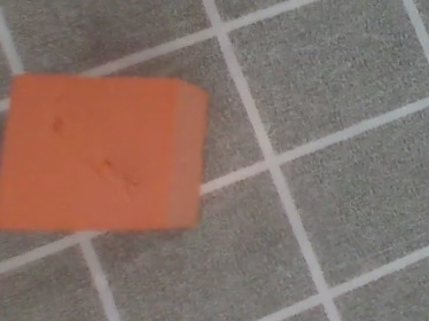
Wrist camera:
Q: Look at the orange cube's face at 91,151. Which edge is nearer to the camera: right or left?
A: Right
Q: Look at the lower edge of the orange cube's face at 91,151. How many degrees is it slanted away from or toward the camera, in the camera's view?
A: Toward by 2°
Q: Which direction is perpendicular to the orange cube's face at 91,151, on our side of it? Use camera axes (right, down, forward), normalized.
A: x=-0.20, y=-0.02, z=-0.98
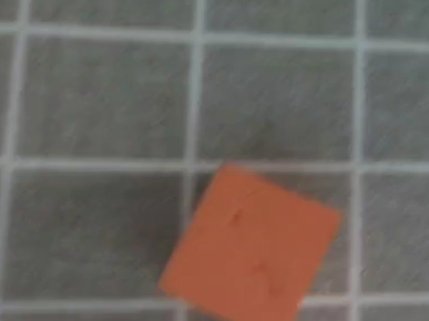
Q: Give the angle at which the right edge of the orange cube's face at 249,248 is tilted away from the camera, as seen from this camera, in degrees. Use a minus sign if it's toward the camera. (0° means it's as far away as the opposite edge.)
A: 2
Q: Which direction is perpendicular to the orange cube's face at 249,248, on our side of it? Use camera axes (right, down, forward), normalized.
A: x=0.00, y=-0.07, z=-1.00
